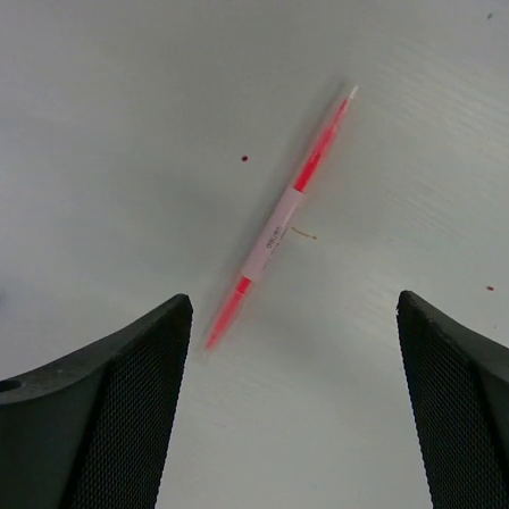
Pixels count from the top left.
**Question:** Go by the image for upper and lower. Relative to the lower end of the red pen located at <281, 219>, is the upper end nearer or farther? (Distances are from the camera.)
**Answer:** Nearer

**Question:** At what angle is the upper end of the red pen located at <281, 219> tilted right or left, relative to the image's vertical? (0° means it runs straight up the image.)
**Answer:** Right by 30 degrees

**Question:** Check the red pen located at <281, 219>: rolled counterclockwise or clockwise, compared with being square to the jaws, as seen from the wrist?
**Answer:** Clockwise

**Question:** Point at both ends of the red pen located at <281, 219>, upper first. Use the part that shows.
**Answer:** <356, 86> and <207, 349>

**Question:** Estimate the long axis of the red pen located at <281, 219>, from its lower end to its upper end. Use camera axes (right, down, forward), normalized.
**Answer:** (0.47, -0.84, -0.29)

